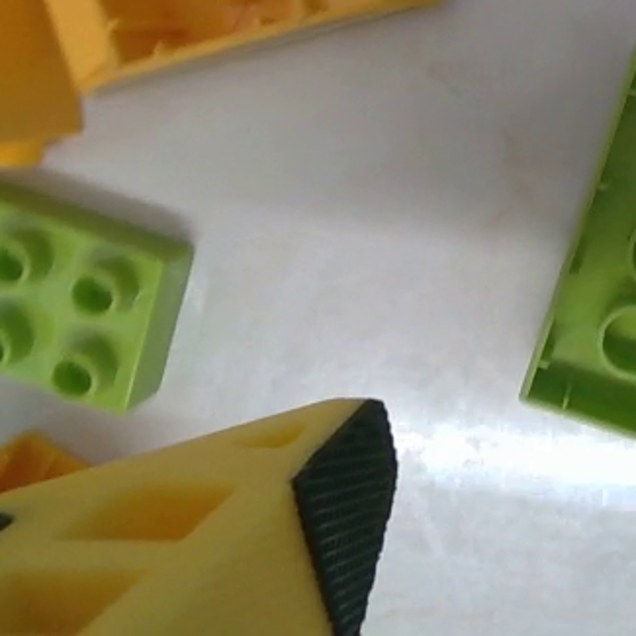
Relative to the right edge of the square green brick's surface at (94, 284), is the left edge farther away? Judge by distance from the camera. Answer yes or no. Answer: Yes.
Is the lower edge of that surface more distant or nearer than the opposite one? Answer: More distant.
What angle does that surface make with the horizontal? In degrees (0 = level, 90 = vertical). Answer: 2 deg.
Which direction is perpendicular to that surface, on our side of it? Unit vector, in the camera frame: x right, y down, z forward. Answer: [-0.36, 0.32, -0.88]
